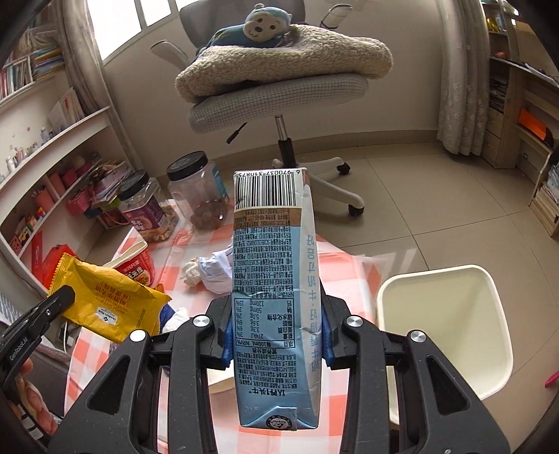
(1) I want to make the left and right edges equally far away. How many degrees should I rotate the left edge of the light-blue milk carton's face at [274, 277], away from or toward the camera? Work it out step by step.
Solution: Normal (right, down, forward): (-0.11, -0.24, -0.97)
Result: Turn it 8 deg toward the camera
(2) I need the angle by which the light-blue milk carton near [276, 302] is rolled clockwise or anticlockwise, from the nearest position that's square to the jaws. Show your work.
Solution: Ends: upper [271, 169]; lower [283, 431]
Axis, lower to upper (right, down, forward): (-0.05, -0.97, 0.25)
Fingers: (0.00, -0.25, 0.97)
Result: 3 deg anticlockwise
